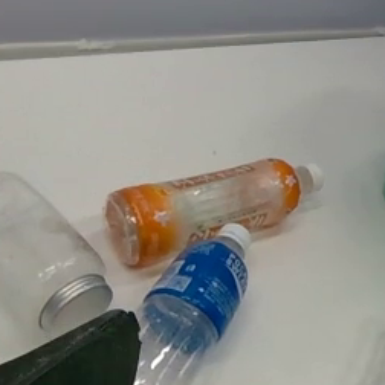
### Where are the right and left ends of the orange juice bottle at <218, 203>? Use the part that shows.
<322, 175> and <109, 232>

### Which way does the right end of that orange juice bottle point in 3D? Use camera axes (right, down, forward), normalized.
(0.85, -0.22, 0.48)

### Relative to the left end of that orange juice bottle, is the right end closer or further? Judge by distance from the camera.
Further

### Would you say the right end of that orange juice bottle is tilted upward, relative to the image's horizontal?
Yes

